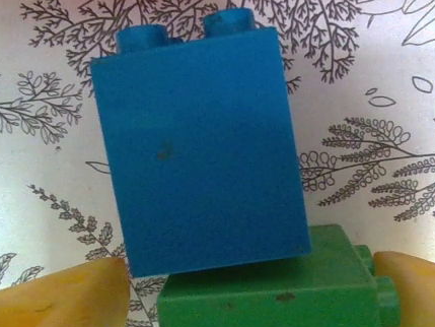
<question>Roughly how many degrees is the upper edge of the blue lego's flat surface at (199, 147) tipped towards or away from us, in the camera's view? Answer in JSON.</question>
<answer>{"direction": "towards", "degrees": 8}</answer>
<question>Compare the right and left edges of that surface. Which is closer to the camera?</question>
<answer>right</answer>
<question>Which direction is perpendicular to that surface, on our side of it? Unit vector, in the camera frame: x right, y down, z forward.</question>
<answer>[-0.11, 0.18, -0.98]</answer>
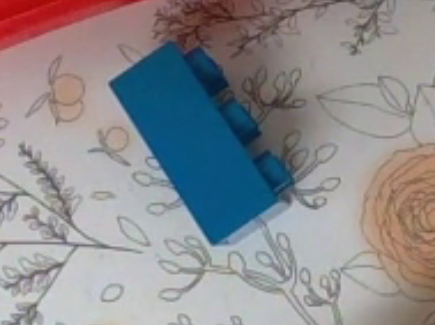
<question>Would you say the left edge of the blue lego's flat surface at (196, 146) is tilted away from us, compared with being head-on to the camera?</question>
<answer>yes</answer>
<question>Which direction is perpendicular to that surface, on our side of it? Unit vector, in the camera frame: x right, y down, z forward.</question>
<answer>[-0.17, -0.08, -0.98]</answer>
